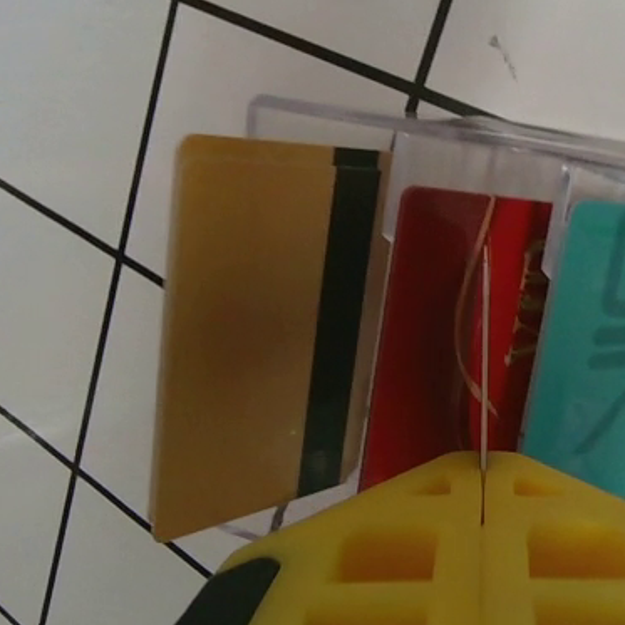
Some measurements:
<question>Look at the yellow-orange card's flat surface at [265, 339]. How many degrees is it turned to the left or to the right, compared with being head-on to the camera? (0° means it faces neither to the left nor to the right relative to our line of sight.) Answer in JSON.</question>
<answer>{"direction": "right", "degrees": 27}</answer>
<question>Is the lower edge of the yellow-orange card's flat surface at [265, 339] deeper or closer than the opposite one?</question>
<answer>Deeper.</answer>
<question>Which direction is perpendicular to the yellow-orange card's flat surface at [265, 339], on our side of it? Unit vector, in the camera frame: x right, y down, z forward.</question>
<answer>(0.48, 0.33, -0.81)</answer>
